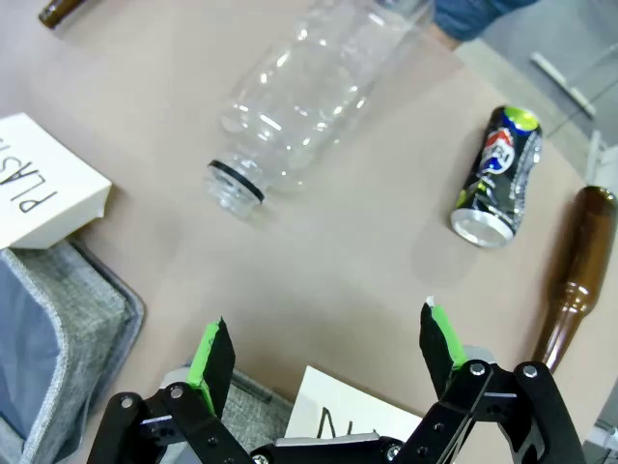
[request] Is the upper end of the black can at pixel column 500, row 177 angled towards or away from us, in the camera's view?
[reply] away
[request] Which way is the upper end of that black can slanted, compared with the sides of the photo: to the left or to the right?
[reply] right
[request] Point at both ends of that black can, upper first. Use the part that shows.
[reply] column 517, row 107 and column 479, row 245
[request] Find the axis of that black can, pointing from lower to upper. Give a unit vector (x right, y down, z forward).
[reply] x=0.44, y=-0.89, z=0.16
